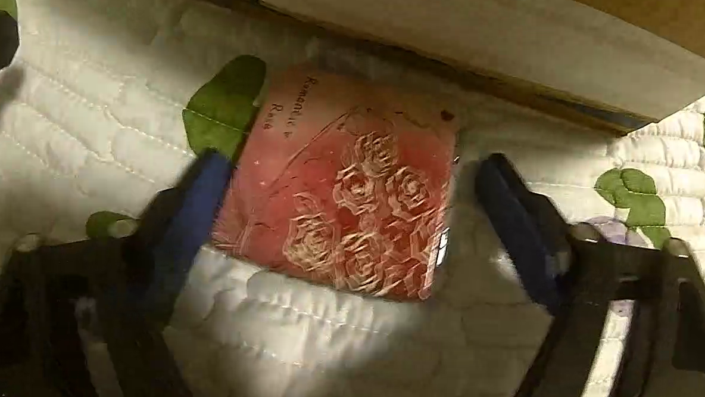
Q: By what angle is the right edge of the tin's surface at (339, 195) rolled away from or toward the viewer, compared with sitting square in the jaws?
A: 1° away from the viewer
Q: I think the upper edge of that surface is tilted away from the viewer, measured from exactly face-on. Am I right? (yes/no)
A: yes
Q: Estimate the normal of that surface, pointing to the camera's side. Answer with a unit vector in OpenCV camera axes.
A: (0.02, -0.22, -0.97)
